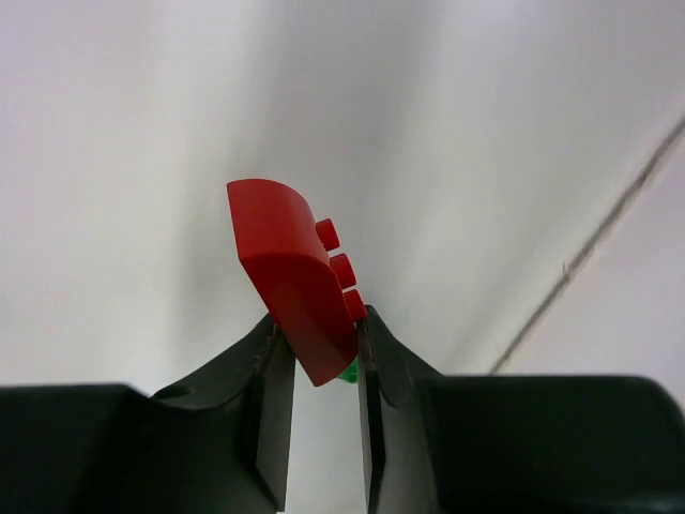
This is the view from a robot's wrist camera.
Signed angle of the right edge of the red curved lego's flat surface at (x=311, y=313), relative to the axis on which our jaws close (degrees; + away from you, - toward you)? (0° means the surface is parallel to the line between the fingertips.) 17
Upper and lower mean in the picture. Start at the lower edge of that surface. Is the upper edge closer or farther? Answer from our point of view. Closer.
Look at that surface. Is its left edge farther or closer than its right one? Closer.
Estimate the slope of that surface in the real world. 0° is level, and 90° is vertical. 18°.
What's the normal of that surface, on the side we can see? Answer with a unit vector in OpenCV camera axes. [0.29, 0.71, -0.64]
